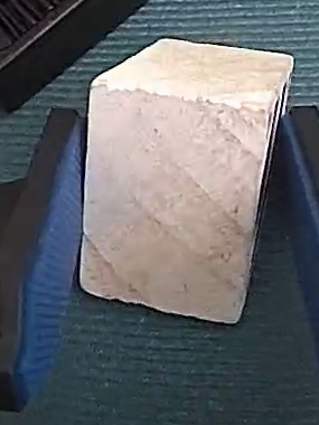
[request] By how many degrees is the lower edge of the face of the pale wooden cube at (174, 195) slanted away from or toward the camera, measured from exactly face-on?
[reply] away by 15°
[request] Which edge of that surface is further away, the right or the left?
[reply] left
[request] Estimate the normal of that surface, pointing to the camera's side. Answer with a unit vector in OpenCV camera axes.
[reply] x=-0.18, y=0.27, z=-0.94
